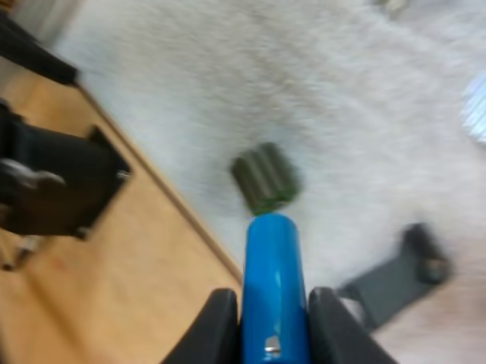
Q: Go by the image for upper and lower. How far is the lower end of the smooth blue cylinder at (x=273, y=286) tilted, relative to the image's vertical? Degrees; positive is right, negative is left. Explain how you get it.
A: Ends: lower (x=273, y=363); upper (x=273, y=214)
Result: 0
